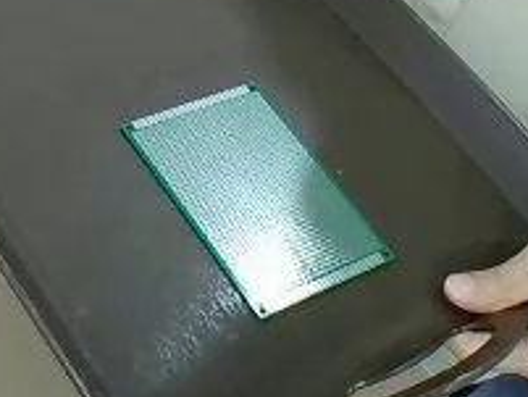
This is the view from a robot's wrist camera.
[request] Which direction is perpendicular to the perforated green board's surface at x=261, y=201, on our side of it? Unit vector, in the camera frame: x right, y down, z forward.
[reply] (0.24, -0.60, -0.77)
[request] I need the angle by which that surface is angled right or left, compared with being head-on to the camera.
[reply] 17 degrees right
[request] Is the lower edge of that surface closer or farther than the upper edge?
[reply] closer
